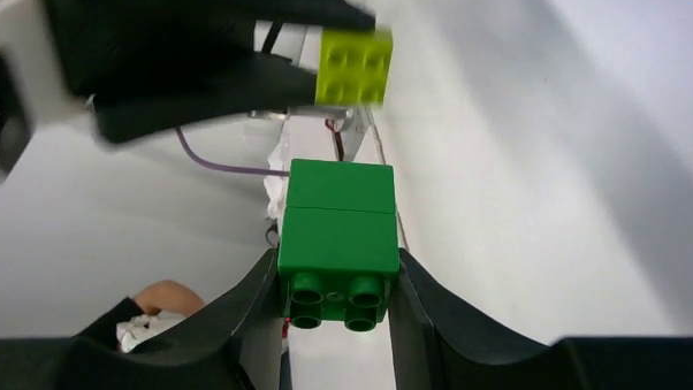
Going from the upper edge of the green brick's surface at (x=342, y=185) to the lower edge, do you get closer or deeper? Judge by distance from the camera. Closer.
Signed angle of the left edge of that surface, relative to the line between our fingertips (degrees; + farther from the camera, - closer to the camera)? -2
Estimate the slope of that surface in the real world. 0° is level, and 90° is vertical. 77 degrees.
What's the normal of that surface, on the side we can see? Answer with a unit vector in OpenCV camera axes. (0.04, -0.64, -0.77)
